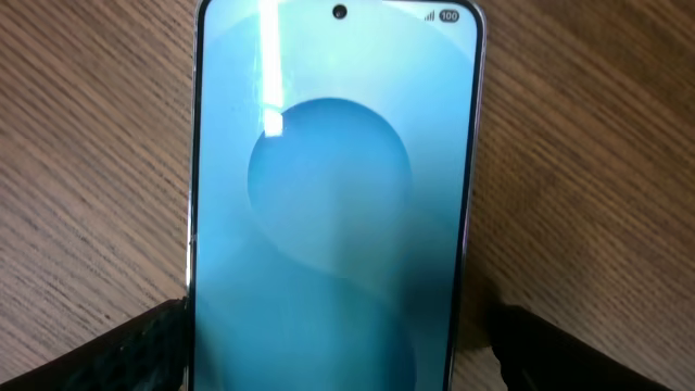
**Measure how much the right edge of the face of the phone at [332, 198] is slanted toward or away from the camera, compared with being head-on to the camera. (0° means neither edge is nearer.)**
Toward by 2 deg

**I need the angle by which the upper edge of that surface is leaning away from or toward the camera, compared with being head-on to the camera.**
Toward by 5 deg

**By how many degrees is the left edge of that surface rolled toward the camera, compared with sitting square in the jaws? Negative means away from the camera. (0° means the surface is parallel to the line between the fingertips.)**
0

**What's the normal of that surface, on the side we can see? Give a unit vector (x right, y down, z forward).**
(0.00, 0.08, -1.00)

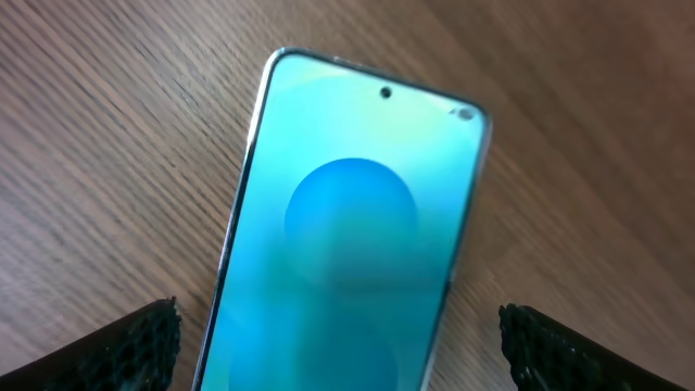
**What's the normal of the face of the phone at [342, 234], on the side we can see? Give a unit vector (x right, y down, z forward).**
(0.12, 0.07, -0.99)

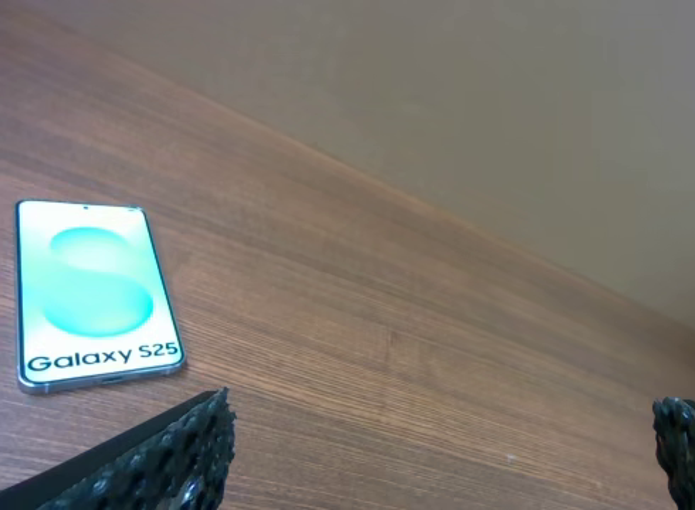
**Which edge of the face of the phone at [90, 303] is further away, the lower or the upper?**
Upper

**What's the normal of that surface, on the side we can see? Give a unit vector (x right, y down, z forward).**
(0.35, -0.75, -0.57)

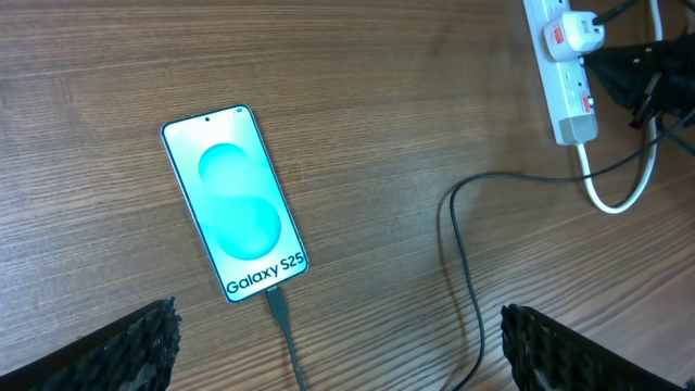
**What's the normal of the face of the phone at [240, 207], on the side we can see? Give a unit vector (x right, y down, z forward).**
(0.36, -0.09, -0.93)

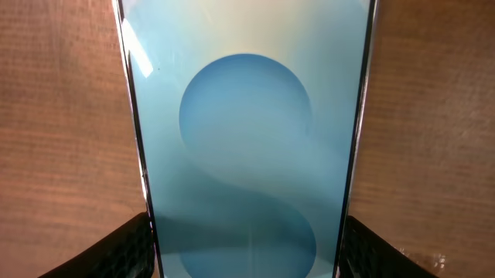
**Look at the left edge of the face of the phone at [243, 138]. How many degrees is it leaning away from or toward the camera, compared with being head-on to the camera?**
Away by 2 deg

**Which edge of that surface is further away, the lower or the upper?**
Lower

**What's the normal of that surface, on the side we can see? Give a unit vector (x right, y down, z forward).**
(-0.02, 0.26, -0.96)

